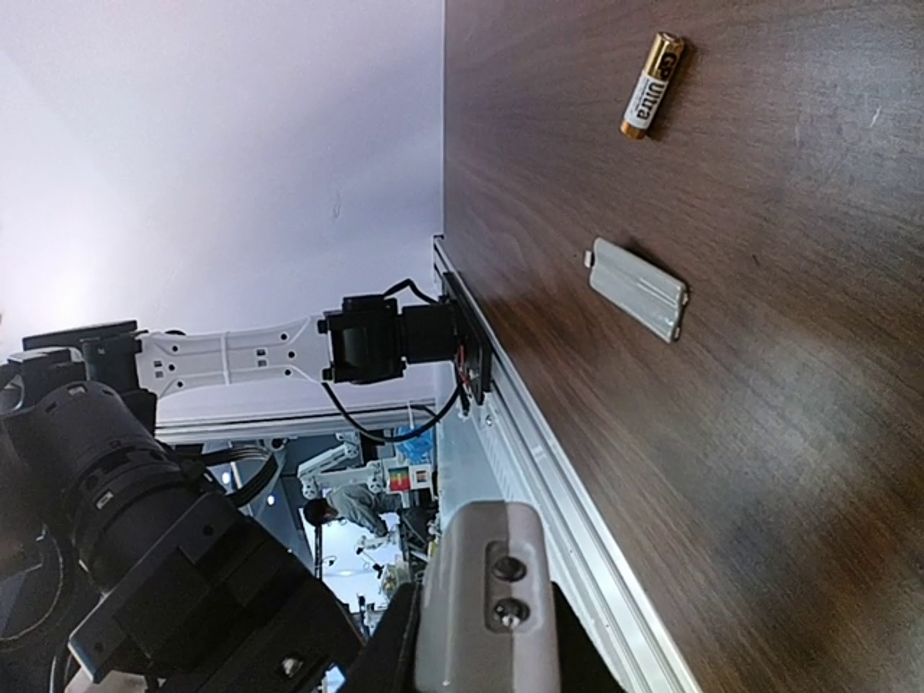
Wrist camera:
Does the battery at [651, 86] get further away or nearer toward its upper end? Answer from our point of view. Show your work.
Ends: upper [674, 35]; lower [629, 136]
Axis, lower to upper (right, down, forward): x=0.15, y=-0.52, z=-0.84
Result: Nearer
